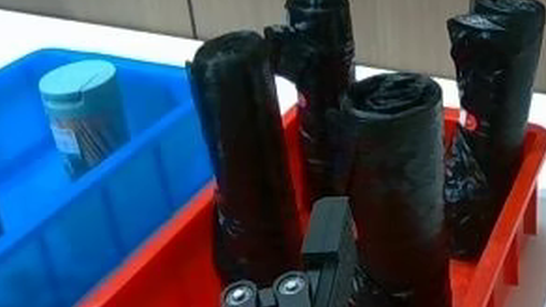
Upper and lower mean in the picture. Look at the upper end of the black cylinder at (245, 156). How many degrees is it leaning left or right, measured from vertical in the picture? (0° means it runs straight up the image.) Left by 10 degrees.
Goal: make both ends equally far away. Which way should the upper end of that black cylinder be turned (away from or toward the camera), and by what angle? Turn it away from the camera by 30 degrees.
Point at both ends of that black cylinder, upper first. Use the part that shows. (223, 34) and (269, 284)
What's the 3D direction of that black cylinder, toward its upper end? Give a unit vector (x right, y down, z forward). (-0.17, -0.85, -0.49)
